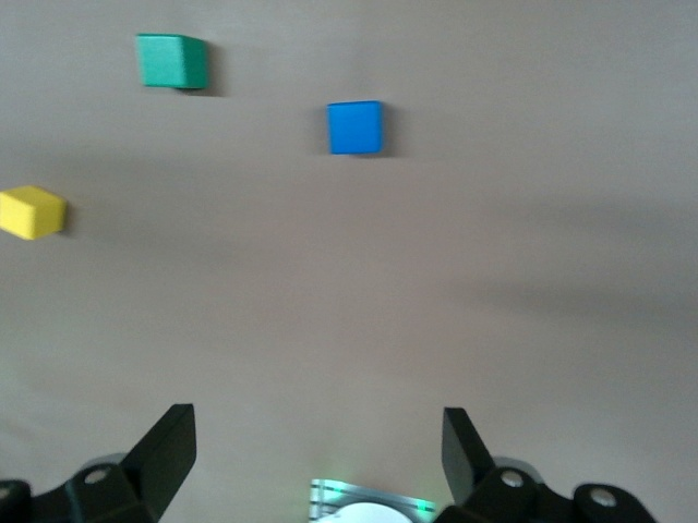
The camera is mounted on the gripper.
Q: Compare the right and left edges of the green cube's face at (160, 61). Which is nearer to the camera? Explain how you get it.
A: Normal (right, down, forward): x=-0.18, y=0.36, z=-0.92
Result: Right.
